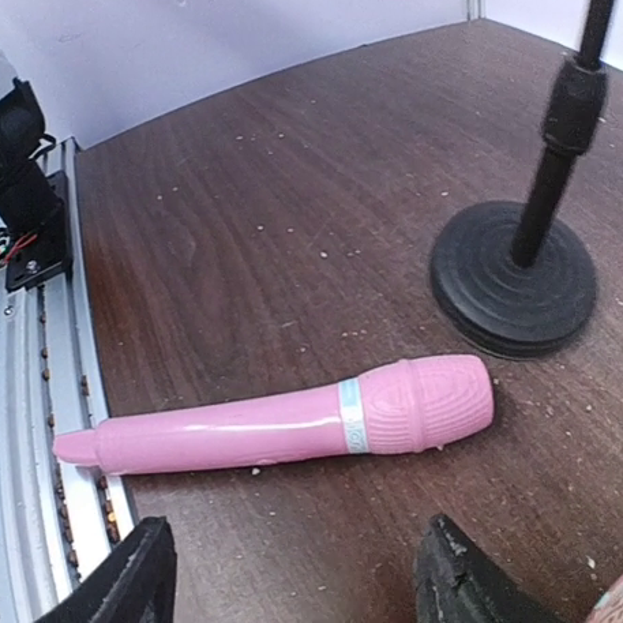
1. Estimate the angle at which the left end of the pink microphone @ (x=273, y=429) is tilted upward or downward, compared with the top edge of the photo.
8 degrees downward.
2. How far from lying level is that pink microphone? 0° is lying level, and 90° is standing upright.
5 degrees.
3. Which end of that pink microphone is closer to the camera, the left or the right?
The right end.
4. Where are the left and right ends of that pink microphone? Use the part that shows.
(x=53, y=450) and (x=490, y=388)
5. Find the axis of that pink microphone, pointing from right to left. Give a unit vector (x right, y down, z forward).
[-0.97, 0.20, 0.14]
